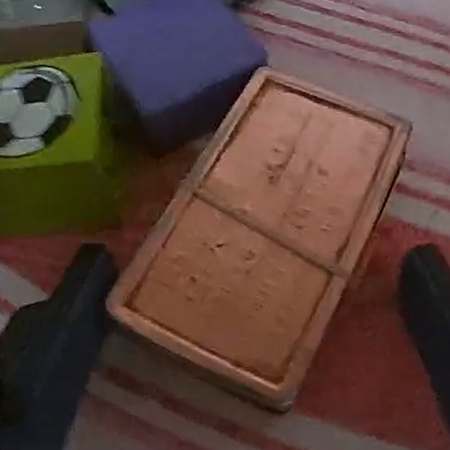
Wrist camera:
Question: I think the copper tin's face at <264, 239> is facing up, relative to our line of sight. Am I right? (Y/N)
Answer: Y

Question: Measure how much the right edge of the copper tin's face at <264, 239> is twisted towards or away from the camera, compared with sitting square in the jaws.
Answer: away by 1 degree

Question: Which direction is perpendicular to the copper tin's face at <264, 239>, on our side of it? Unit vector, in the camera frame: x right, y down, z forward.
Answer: [-0.03, -0.41, -0.91]

